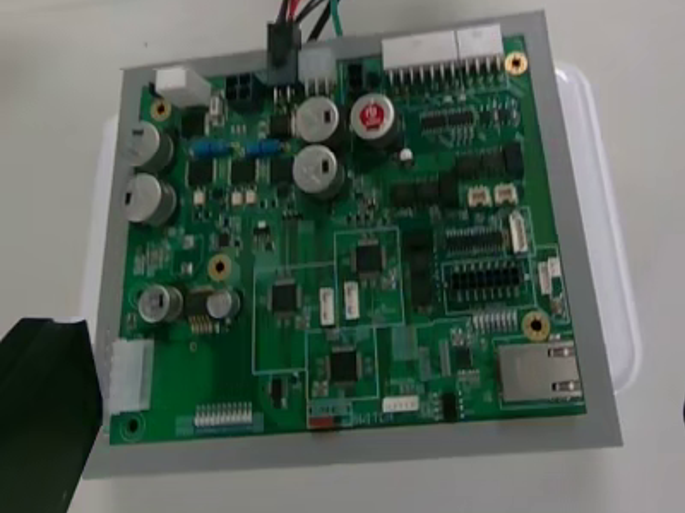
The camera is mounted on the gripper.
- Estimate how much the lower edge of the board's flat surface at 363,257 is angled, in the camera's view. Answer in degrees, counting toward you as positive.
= 5
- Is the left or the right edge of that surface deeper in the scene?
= the left edge
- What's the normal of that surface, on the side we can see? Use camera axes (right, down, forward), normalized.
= x=-0.27, y=-0.08, z=-0.96
